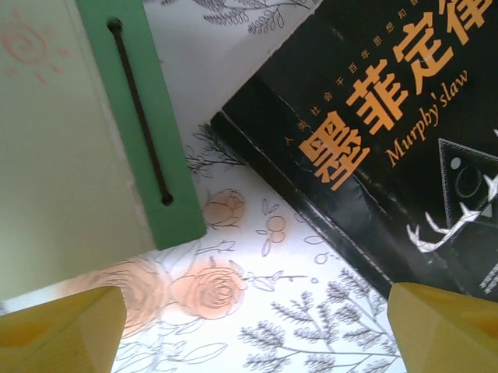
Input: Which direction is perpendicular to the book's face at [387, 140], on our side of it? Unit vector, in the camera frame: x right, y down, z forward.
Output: [0.29, 0.17, -0.94]
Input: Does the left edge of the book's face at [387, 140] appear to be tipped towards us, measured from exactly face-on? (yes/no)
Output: Yes
